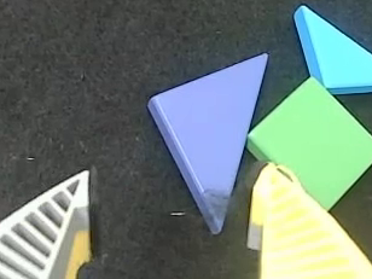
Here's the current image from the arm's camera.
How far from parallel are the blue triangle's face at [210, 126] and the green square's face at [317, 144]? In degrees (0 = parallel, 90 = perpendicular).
1°.
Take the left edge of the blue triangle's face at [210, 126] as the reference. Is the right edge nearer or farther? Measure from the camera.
Farther.
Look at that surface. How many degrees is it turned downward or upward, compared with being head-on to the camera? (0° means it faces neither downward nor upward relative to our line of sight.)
17° upward.
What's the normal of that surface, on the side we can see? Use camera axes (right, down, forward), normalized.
[0.27, -0.26, -0.93]
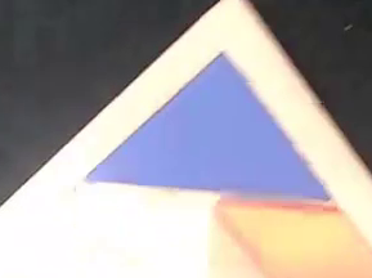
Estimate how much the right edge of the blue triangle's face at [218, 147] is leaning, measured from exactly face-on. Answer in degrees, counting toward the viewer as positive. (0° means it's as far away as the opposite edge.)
-5
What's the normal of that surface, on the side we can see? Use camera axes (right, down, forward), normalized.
[0.04, 0.06, -1.00]
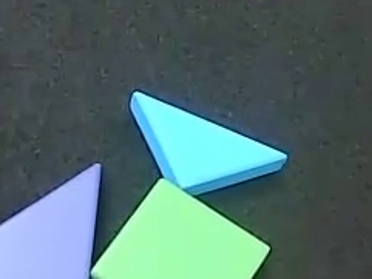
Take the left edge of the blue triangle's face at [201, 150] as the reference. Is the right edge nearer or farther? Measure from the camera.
Farther.
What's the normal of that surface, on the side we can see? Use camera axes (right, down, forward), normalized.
[0.21, -0.53, -0.82]
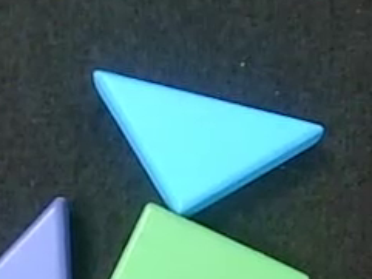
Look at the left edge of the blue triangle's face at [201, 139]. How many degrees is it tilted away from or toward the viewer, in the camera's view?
1° toward the viewer.
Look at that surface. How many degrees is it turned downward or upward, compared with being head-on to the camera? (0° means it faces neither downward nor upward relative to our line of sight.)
18° upward.
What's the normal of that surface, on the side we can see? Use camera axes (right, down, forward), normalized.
[0.00, -0.31, -0.95]
